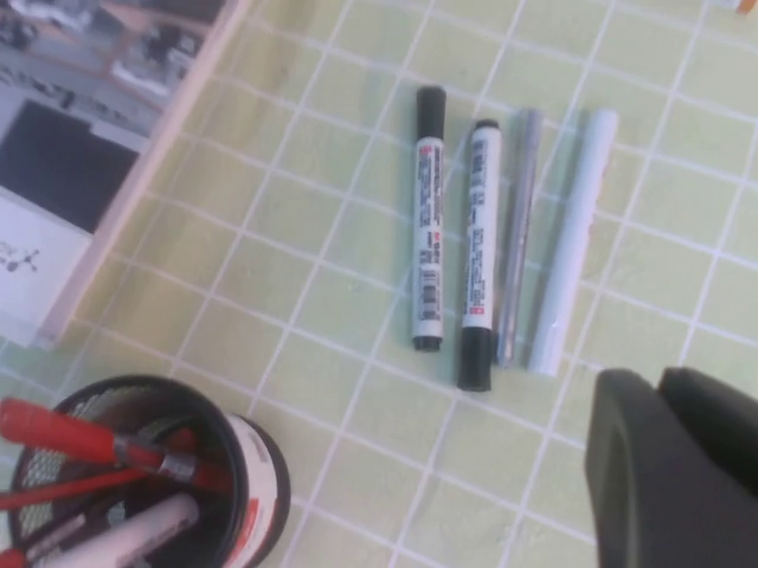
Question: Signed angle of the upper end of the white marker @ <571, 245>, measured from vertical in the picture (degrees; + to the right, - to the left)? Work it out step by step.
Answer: Ends: upper <605, 109>; lower <540, 373>
Result: 14

